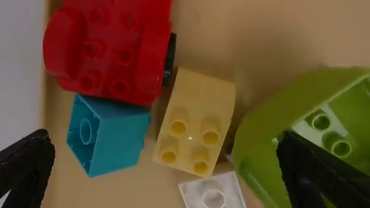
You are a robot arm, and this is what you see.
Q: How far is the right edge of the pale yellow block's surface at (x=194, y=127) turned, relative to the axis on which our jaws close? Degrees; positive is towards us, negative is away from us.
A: 6
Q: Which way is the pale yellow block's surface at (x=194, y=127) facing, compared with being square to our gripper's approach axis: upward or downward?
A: upward
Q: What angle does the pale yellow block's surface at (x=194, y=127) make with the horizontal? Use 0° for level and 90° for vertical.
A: 1°
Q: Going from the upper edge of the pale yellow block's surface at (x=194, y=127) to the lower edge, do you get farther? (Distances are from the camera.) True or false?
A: true
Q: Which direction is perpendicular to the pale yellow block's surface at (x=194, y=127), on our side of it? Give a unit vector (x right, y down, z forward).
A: [-0.03, 0.36, -0.93]
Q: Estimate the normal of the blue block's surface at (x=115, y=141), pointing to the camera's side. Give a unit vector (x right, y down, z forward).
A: [0.61, 0.44, -0.66]
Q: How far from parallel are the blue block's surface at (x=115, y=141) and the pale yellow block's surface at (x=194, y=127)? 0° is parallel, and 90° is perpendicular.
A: 41°
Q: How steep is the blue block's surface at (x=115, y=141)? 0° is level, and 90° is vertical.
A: 40°
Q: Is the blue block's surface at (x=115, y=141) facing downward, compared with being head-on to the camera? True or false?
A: true
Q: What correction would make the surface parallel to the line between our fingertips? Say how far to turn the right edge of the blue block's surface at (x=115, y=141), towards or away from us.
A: turn it 33° towards us
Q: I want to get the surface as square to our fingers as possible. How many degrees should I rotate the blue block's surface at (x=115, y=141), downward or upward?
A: turn it 5° downward
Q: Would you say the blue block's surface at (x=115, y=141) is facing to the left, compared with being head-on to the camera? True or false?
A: false
